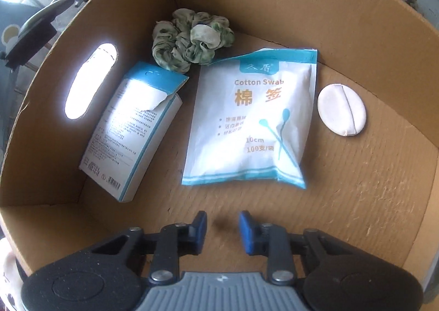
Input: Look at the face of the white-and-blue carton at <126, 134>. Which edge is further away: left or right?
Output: Left
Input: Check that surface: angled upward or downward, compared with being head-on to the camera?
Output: Up
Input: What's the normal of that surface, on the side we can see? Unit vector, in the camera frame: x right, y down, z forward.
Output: (-0.13, -0.13, -0.98)
